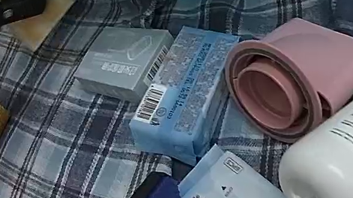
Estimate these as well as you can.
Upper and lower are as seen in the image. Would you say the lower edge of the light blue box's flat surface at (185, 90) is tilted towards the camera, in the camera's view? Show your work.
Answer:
Normal (right, down, forward): [-0.34, -0.55, -0.76]
Result: Yes.
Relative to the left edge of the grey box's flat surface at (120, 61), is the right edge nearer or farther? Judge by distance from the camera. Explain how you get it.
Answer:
Normal (right, down, forward): [-0.45, -0.51, -0.73]
Result: Nearer.
